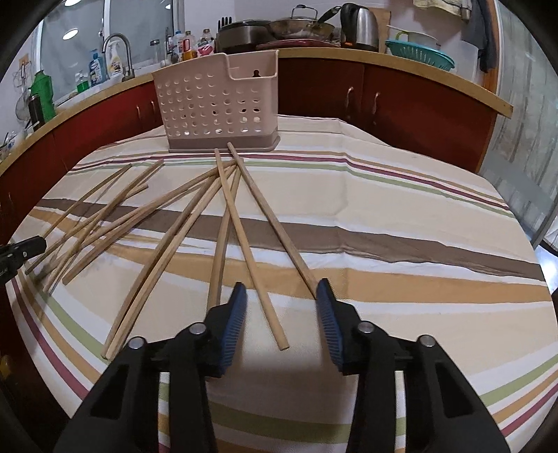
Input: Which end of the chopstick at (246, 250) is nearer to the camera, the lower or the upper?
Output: Lower
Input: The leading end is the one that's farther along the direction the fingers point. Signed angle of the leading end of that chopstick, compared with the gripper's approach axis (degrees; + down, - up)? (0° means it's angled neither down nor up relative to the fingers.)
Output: -33
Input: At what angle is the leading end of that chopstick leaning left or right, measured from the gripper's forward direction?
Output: 24° left
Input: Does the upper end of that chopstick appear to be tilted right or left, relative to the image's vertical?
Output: Left
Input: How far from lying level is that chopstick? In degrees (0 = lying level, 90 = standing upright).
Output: 1°
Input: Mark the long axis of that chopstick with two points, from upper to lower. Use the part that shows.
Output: (214, 149) and (284, 349)
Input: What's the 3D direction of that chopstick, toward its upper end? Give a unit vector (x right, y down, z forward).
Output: x=-0.35, y=-0.66, z=0.66
